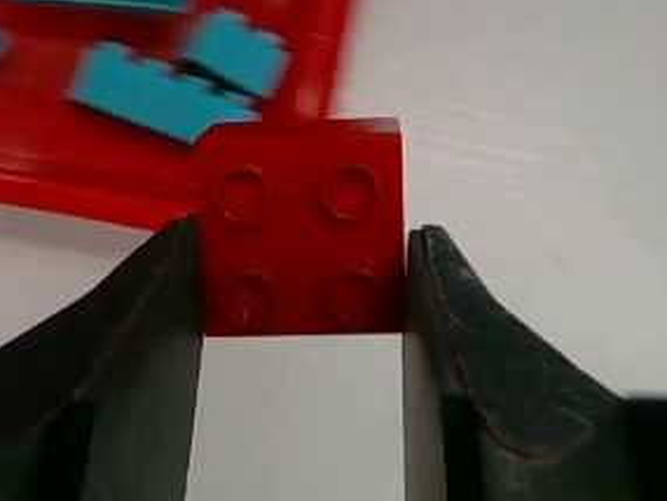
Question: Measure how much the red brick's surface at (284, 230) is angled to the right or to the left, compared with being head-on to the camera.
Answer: 5 deg to the left.

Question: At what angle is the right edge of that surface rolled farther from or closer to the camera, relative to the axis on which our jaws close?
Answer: 2 deg closer to the camera.

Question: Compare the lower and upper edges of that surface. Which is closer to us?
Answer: The upper edge.

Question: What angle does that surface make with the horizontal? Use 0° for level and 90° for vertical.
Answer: 23 deg.

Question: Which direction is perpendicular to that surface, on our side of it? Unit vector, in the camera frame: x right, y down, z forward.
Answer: [-0.03, 0.18, -0.98]

